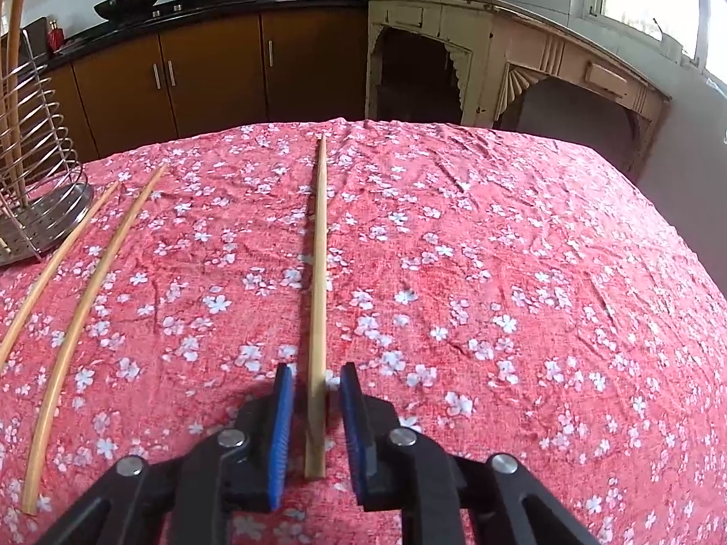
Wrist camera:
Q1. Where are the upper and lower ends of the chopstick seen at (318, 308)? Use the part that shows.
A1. (322, 136) and (314, 480)

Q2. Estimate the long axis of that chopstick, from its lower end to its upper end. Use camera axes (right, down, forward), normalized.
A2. (-0.07, -0.72, 0.69)

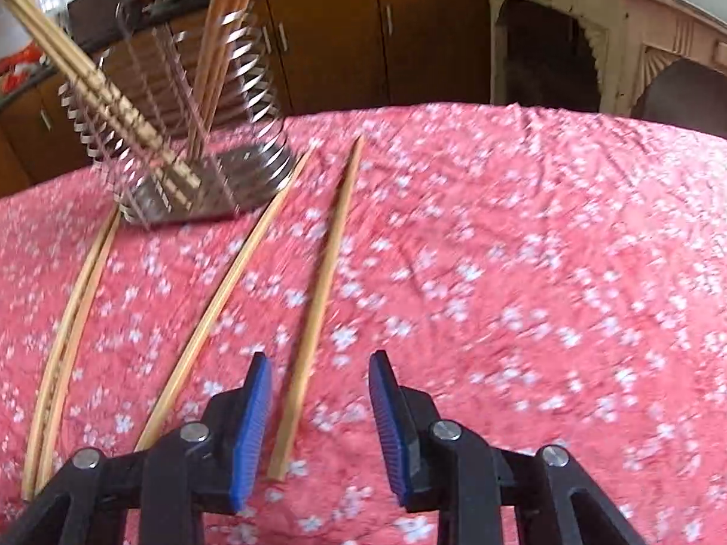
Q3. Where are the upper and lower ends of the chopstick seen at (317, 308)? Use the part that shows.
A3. (360, 136) and (274, 480)

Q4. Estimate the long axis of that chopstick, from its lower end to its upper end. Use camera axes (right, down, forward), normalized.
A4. (0.12, -0.75, 0.65)

